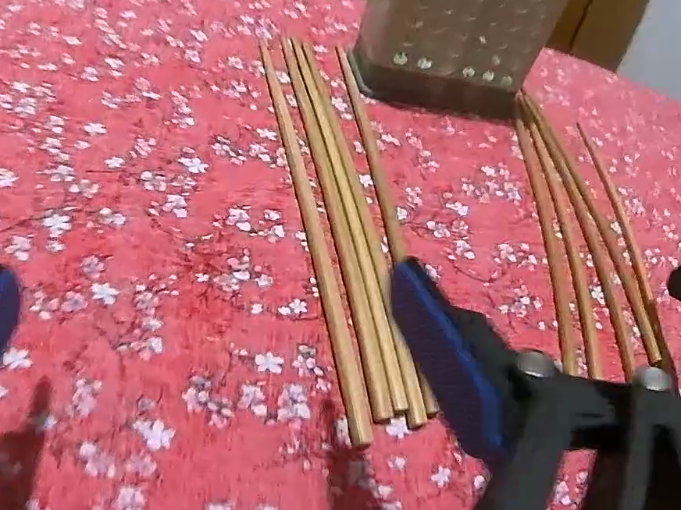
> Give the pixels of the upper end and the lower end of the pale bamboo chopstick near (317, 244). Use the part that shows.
(260, 41) and (363, 445)
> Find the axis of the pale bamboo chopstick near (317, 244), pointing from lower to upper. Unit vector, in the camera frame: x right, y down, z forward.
(-0.24, -0.82, 0.53)
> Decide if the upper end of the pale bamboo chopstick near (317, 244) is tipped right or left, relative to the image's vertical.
Left
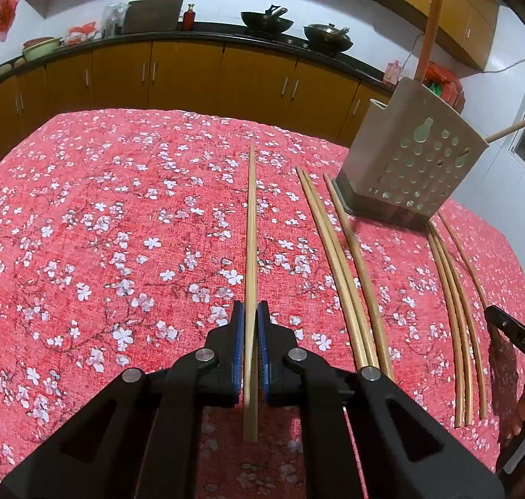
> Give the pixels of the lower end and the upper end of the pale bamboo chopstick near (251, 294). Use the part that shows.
(249, 442) and (252, 143)
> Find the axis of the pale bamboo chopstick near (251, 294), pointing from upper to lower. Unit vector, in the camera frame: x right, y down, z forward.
(0.03, 0.75, -0.66)
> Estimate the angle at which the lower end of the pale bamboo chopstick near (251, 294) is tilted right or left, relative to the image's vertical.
0 deg
